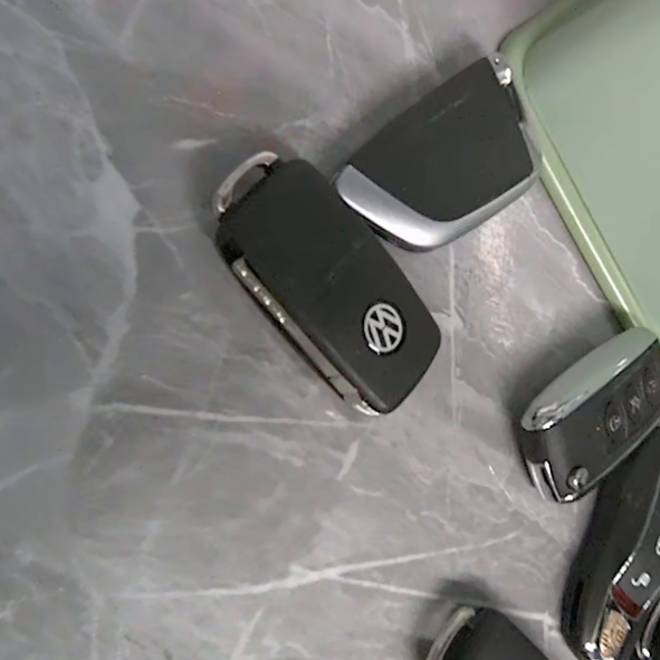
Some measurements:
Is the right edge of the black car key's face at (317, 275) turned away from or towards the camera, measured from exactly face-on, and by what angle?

Away by 23°.

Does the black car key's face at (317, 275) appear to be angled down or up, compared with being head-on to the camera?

Up.

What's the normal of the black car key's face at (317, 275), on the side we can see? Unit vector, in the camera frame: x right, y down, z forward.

x=0.40, y=-0.16, z=-0.90

